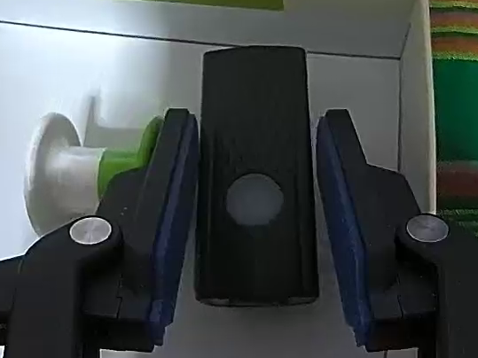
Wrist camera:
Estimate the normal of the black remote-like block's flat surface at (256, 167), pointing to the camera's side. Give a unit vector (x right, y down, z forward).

x=-0.11, y=-0.34, z=-0.94

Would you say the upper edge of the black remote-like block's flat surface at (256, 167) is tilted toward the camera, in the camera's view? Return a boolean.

False

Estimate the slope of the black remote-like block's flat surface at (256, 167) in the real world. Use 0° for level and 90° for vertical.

1 degree.

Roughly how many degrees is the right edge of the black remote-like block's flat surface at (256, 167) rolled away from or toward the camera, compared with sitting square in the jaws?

Toward the camera by 5 degrees.

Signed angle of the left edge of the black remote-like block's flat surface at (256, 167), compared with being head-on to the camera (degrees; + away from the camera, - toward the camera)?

5

